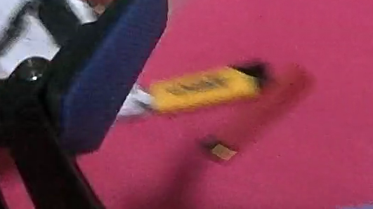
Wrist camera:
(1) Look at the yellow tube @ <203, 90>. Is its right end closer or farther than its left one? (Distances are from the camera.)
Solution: Closer
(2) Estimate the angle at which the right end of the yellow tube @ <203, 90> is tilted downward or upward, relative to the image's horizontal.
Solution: Up by 10 deg
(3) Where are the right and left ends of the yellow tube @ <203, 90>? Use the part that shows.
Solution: <259, 79> and <147, 99>
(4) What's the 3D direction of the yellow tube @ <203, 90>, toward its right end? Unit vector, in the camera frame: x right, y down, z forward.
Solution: (0.93, -0.20, -0.32)
